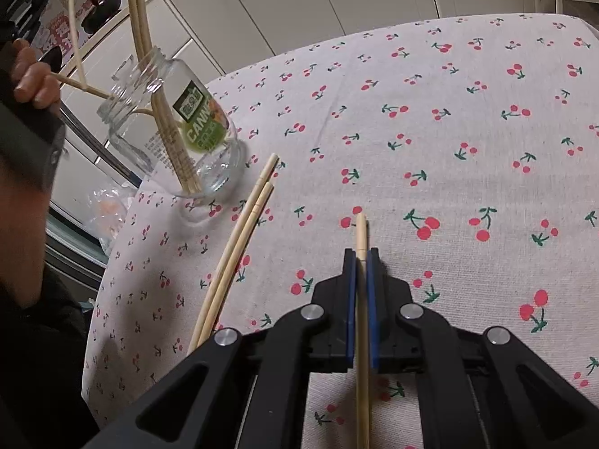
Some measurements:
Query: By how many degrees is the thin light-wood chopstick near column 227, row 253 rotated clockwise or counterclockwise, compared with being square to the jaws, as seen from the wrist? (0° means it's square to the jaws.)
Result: CW by 23 deg
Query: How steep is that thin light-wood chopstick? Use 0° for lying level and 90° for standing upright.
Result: 1 deg
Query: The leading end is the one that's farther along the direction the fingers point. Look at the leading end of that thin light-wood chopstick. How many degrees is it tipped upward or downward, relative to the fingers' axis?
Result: up by 48 deg
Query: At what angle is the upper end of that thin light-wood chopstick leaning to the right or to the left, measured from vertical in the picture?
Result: right by 23 deg
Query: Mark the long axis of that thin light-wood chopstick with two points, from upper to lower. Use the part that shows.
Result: column 275, row 154 and column 189, row 355
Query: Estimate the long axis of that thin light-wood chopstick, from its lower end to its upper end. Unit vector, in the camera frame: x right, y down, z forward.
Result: (0.38, -0.89, 0.25)
